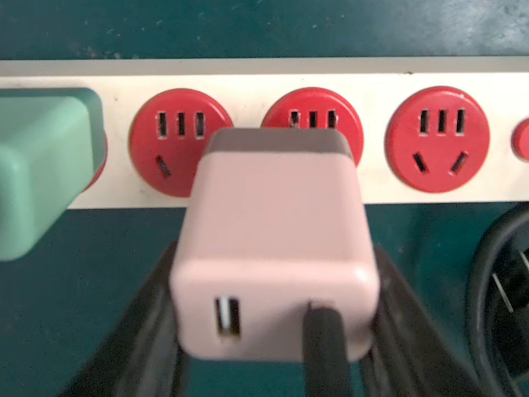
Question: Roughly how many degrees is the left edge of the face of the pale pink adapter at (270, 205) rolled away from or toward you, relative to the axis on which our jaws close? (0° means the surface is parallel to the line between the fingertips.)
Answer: 0°

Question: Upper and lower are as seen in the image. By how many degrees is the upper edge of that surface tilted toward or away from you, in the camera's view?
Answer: 44° away from me

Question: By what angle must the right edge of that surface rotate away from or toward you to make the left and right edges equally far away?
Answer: turn it 1° away from me

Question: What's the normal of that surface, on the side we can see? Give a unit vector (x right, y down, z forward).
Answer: [-0.02, -0.70, -0.71]

